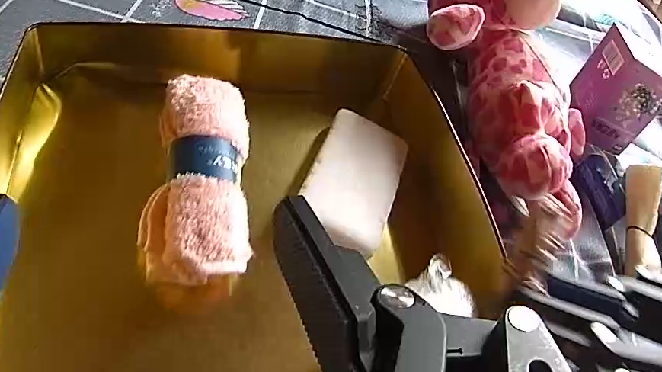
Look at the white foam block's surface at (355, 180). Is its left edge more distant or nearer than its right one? Nearer.
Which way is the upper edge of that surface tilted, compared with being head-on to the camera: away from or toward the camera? Away from the camera.
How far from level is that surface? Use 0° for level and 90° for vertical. 3°.
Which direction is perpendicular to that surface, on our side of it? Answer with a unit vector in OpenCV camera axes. [0.40, -0.53, -0.74]
